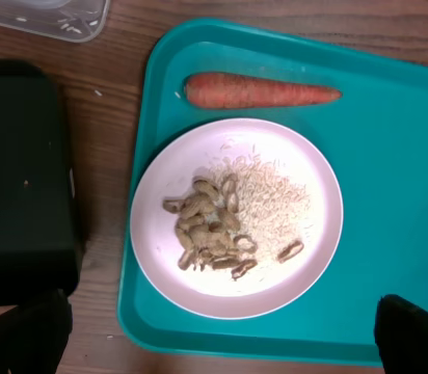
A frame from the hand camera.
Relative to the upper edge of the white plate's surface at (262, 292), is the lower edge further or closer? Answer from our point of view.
Further
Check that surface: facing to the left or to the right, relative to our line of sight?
To the right
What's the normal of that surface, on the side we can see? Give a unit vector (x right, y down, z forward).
[0.09, 0.27, -0.96]
